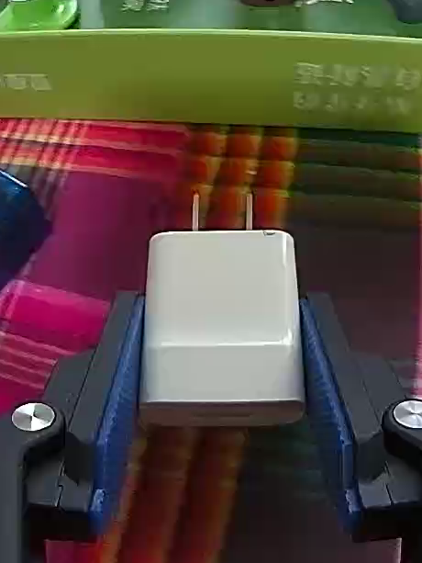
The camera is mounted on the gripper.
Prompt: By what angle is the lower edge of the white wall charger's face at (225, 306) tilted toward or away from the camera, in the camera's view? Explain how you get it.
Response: Normal (right, down, forward): [-0.04, -0.50, -0.87]
Result: 27° toward

